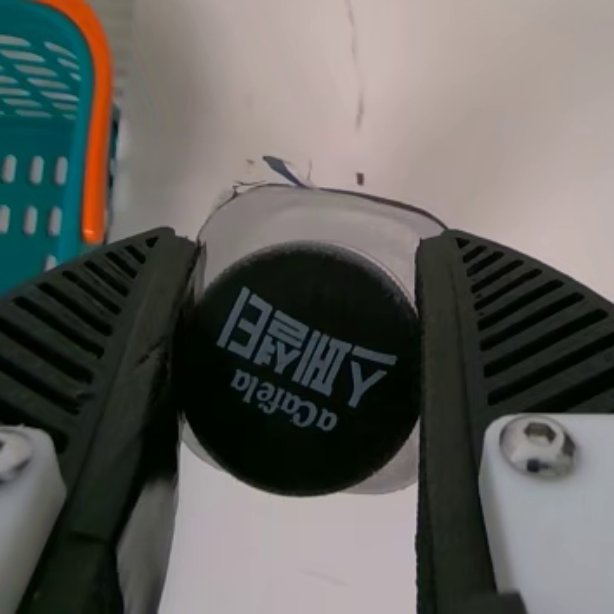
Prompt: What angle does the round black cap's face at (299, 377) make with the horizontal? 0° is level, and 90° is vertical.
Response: 4°

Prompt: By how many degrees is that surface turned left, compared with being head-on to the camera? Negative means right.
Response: 6

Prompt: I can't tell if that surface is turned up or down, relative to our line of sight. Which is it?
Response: down

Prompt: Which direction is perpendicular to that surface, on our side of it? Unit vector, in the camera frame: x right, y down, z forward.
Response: x=-0.09, y=0.09, z=-0.99

